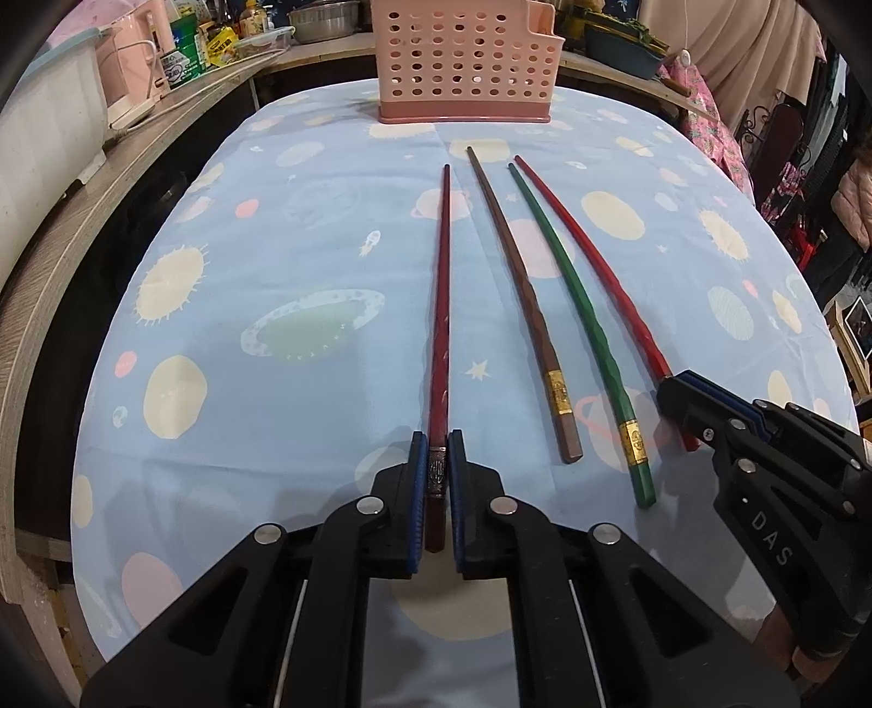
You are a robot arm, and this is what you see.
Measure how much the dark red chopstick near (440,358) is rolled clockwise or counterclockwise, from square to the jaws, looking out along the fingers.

3 degrees CW

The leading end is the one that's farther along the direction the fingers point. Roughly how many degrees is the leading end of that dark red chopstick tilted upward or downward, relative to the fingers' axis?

46 degrees up

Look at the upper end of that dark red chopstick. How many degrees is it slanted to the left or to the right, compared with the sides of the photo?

2 degrees right

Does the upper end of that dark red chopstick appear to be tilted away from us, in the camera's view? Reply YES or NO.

YES

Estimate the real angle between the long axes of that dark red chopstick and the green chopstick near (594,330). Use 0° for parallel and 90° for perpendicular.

10 degrees

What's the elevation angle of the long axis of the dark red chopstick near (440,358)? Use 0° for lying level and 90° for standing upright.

1 degree

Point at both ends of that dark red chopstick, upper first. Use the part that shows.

(447,164) and (433,552)

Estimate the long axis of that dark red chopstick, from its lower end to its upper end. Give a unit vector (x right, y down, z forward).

[0.04, -0.87, 0.48]

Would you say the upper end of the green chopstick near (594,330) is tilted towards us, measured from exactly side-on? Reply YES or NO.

NO

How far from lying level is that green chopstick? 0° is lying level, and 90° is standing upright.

0 degrees

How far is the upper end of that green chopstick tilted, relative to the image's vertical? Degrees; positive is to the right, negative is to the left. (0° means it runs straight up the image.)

-22

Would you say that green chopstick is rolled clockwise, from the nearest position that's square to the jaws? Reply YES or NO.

NO

